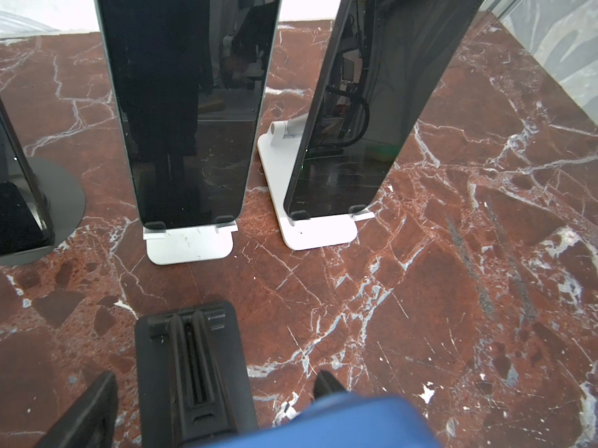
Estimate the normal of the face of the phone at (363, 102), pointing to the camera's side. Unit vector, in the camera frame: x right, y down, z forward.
(0.39, 0.67, -0.63)

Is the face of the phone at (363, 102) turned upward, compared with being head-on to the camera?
no

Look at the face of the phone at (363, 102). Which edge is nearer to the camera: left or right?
left

